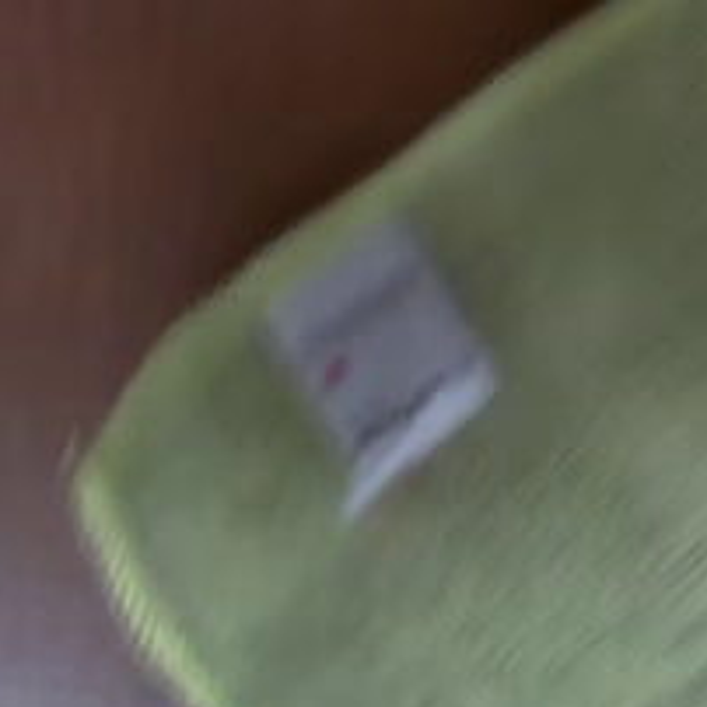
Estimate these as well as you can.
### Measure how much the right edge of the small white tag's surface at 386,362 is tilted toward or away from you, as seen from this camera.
away from me by 4 degrees

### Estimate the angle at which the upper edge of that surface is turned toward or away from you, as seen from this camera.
away from me by 3 degrees

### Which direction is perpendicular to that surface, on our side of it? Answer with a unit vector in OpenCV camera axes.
(0.04, -0.06, -1.00)

